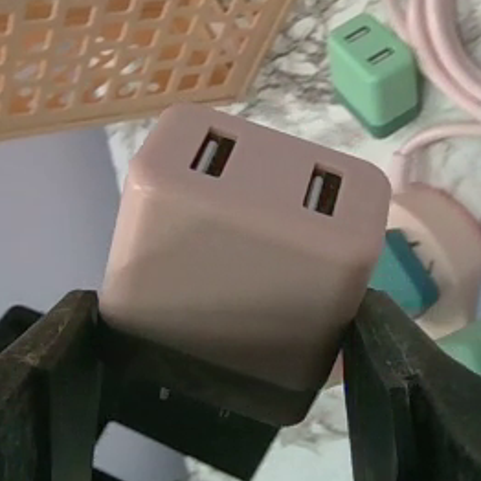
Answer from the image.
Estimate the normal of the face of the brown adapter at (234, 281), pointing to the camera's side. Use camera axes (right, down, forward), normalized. x=-0.18, y=0.54, z=-0.82
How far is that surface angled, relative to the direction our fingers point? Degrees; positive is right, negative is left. -10
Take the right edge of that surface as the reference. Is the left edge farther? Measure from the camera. Yes.
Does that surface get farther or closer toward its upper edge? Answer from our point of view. Closer.
